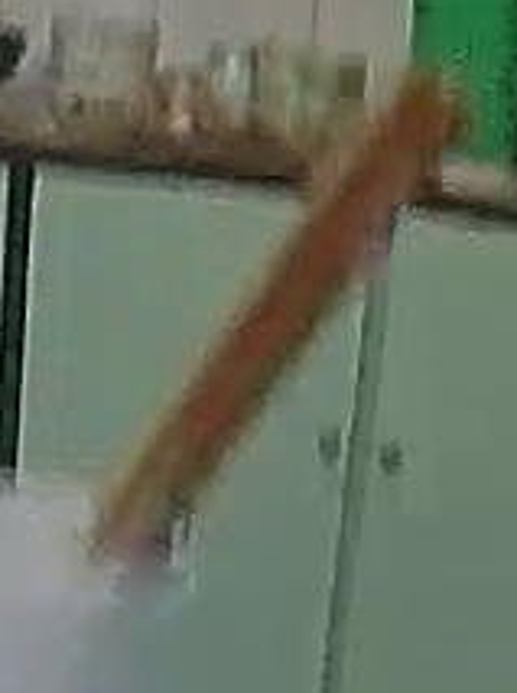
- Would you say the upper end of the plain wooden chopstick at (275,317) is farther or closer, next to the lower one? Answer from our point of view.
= Closer
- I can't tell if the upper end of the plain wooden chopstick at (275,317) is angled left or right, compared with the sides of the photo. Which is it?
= Right
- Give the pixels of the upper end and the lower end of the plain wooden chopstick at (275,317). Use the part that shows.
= (447,80) and (106,562)
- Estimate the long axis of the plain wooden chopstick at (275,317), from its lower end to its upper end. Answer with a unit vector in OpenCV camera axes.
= [0.53, -0.80, -0.29]
